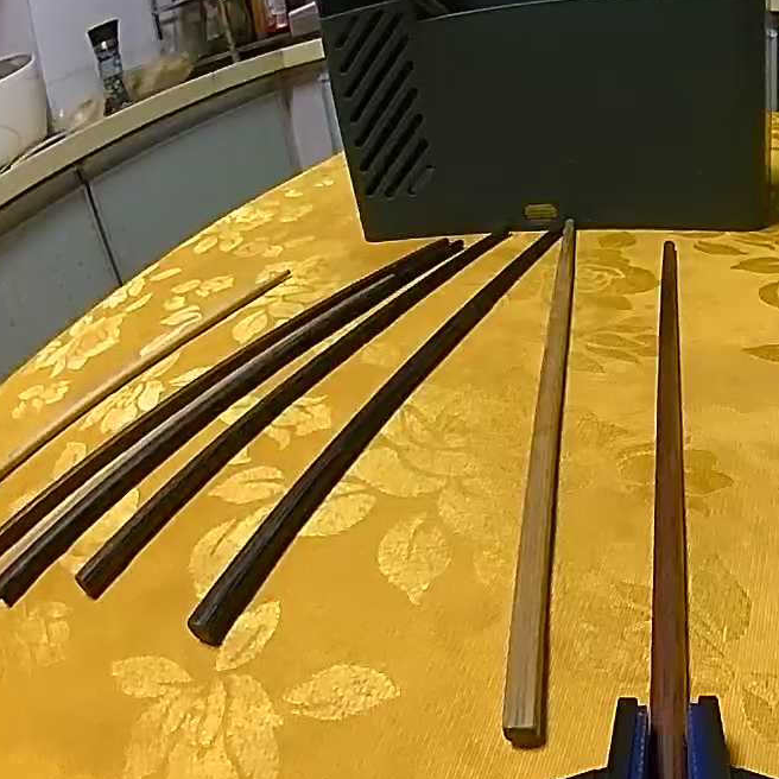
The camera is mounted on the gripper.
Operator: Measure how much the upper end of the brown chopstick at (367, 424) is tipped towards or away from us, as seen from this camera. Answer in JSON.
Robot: {"direction": "away", "degrees": 45}
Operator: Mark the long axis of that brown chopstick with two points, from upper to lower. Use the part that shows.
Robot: (560, 229) and (198, 638)
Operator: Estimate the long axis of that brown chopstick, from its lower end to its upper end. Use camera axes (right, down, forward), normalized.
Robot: (0.51, -0.54, 0.67)
